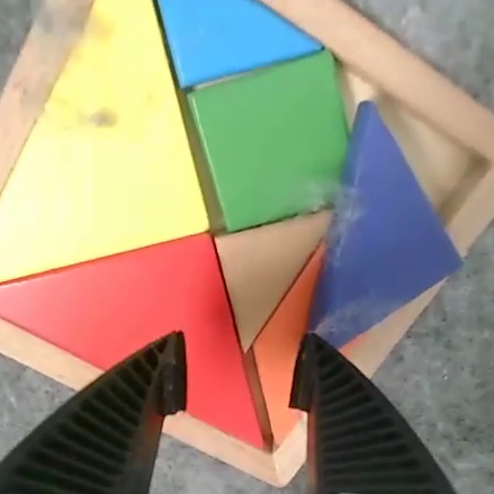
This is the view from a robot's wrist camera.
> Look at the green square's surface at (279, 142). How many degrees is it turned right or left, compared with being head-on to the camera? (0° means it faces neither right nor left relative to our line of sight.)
9° right
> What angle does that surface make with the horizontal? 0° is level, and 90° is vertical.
1°
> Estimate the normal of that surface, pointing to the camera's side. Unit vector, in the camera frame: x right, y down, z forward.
[0.09, 0.22, -0.97]
